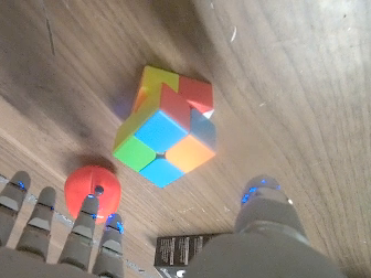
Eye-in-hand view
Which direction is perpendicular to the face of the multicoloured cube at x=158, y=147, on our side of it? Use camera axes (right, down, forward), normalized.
x=0.00, y=0.66, z=-0.75
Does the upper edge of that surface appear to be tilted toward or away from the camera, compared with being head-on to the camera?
toward
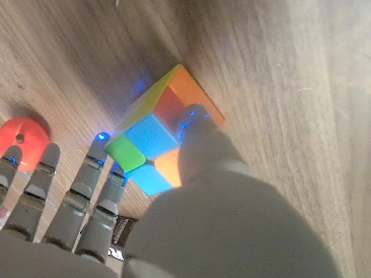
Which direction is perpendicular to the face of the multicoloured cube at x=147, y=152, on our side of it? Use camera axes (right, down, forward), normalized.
x=-0.15, y=0.60, z=-0.78
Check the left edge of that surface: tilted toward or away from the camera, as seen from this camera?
away
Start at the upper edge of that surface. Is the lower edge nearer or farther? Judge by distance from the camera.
farther
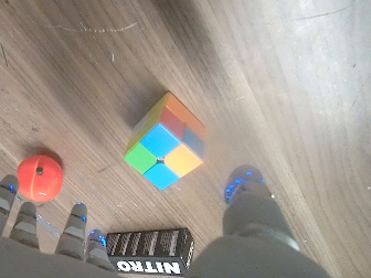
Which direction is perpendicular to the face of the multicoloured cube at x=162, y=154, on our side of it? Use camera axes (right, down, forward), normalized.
x=-0.07, y=0.53, z=-0.84
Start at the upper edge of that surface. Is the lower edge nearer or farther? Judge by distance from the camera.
farther
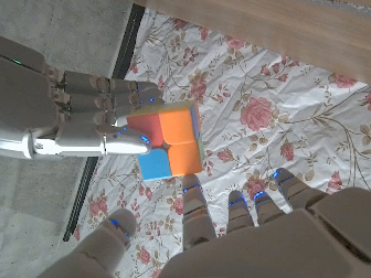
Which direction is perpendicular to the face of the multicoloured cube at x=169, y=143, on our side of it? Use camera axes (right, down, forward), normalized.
x=-0.24, y=0.30, z=-0.92
